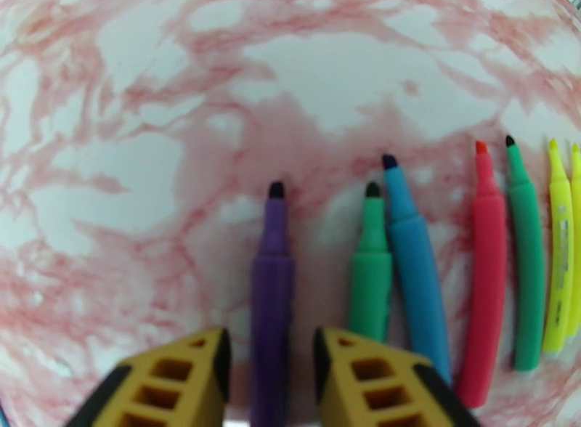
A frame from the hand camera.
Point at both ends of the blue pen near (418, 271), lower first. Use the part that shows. (434, 387) and (386, 154)
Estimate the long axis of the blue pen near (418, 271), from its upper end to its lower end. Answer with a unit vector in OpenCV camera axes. x=0.22, y=0.96, z=-0.18
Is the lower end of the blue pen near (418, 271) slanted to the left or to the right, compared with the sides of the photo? to the right
